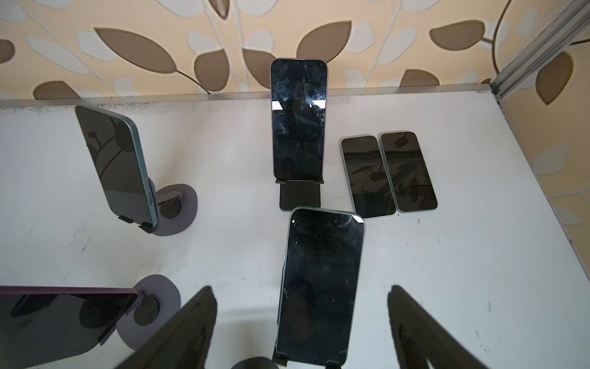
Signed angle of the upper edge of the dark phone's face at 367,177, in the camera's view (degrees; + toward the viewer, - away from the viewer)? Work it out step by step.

Normal (right, down, forward): x=-0.03, y=-0.35, z=-0.94
Result: -23

